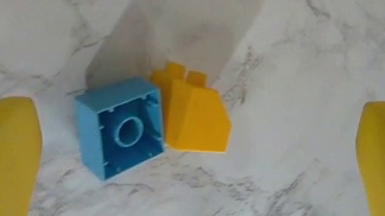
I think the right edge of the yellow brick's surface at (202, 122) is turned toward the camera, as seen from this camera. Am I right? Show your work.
Normal (right, down, forward): (0.61, 0.30, -0.73)
Result: nope

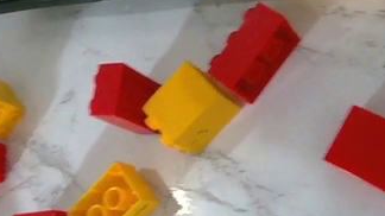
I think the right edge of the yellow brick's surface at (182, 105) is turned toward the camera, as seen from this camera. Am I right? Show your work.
Normal (right, down, forward): (-0.46, -0.26, -0.85)
Result: yep

